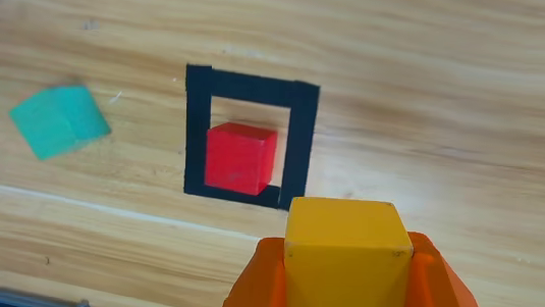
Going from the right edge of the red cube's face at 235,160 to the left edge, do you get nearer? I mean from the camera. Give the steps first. Normal (right, down, forward): x=-0.26, y=0.21, z=-0.94
Result: No.
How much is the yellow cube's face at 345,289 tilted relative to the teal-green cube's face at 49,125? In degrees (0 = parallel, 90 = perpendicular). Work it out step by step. Normal (right, down, forward): x=-0.12, y=0.28, z=-0.95
Other normal: x=-0.25, y=0.19, z=-0.95
Result: 9°.
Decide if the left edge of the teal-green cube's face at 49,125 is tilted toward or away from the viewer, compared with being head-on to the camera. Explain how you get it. Normal (right, down, forward): x=-0.25, y=0.19, z=-0.95
Result: Away.
